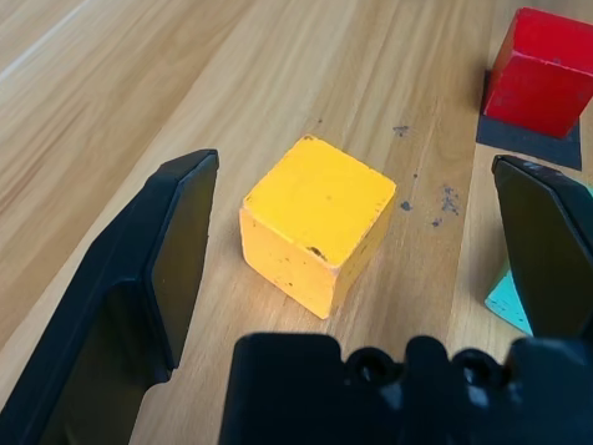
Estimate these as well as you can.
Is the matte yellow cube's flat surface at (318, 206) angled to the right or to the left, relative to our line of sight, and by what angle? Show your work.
Normal (right, down, forward): [0.03, -0.51, -0.86]
Result: 4 degrees right
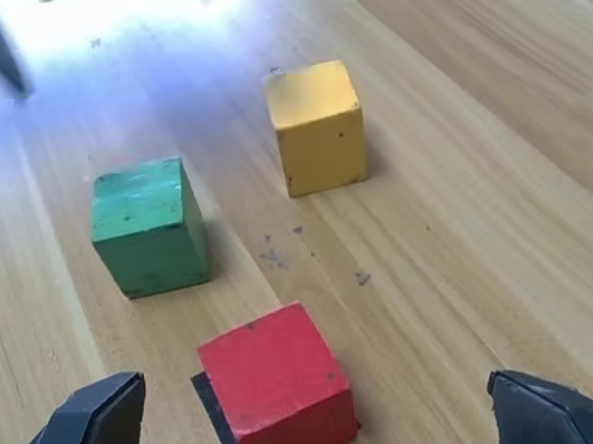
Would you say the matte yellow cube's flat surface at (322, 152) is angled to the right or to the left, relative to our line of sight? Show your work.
Normal (right, down, forward): [0.16, 0.66, -0.74]
Result: Right
